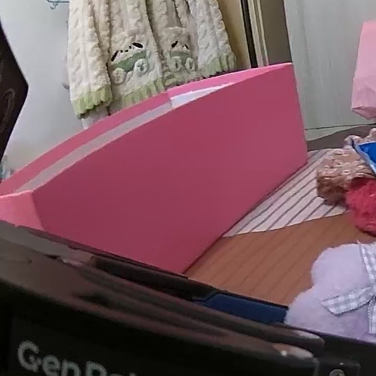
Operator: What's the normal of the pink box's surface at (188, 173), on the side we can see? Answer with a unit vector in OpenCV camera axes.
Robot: x=0.67, y=0.01, z=-0.74
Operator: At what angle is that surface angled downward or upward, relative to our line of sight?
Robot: upward by 1°
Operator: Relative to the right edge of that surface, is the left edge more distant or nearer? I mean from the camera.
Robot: nearer
